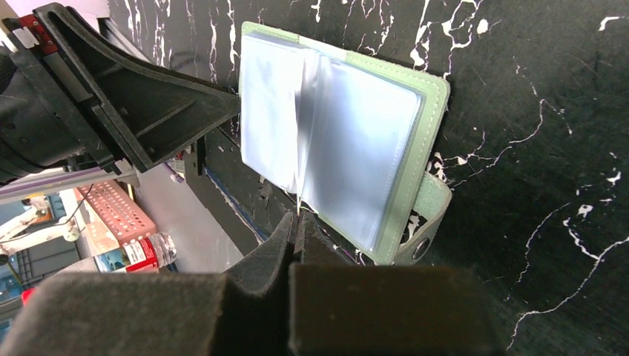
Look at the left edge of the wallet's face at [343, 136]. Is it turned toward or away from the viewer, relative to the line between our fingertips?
Away from the viewer
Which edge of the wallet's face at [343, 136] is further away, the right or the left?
The left edge
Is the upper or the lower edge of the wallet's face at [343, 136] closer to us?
The upper edge
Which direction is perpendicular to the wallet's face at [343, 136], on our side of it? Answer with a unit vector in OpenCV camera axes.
[-0.72, 0.25, -0.65]
